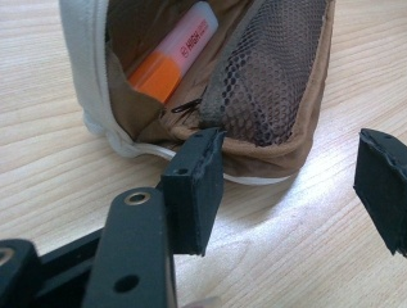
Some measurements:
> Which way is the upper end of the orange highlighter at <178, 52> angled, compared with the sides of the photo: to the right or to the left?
right
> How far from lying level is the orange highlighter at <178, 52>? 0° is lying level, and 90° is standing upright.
1°
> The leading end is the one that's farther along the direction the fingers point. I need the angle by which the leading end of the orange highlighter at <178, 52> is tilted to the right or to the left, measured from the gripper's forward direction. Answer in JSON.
{"direction": "right", "degrees": 17}
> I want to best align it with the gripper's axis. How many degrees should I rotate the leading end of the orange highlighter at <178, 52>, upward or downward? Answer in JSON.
{"turn": "down", "degrees": 35}
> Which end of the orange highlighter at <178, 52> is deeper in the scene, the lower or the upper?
the upper end
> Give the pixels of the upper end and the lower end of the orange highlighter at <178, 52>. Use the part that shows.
<213, 9> and <143, 95>
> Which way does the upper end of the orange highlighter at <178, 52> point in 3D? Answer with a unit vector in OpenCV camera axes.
[0.37, -0.77, 0.52]
